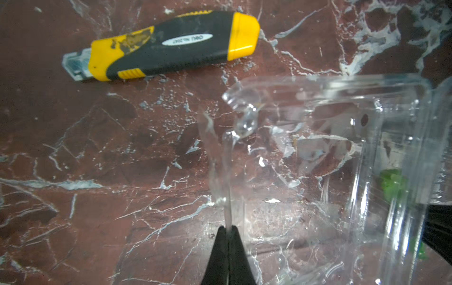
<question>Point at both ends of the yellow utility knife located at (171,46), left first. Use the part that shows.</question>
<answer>(66,71) and (259,26)</answer>
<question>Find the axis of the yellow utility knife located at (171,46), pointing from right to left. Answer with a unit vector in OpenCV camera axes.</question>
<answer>[-0.97, 0.22, -0.01]</answer>
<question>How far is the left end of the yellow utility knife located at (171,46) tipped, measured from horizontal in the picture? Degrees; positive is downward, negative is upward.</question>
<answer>13</answer>
